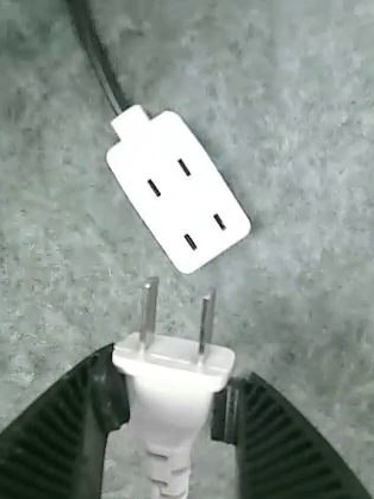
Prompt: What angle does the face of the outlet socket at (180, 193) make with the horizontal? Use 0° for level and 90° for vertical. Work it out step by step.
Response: Normal (right, down, forward): (0.07, 0.21, -0.98)
Up: (0.11, 0.22, -0.97)
Result: 2 deg

